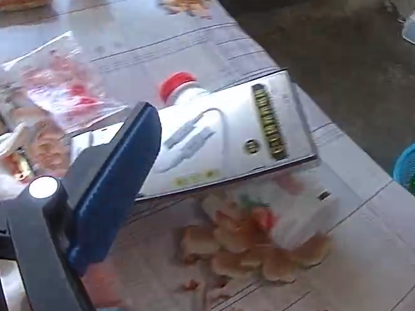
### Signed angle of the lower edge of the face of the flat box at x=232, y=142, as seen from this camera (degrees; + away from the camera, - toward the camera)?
-21

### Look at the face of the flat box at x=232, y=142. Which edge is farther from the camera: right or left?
the left edge

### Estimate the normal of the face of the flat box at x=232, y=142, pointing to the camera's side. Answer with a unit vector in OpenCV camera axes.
x=-0.29, y=-0.32, z=-0.90

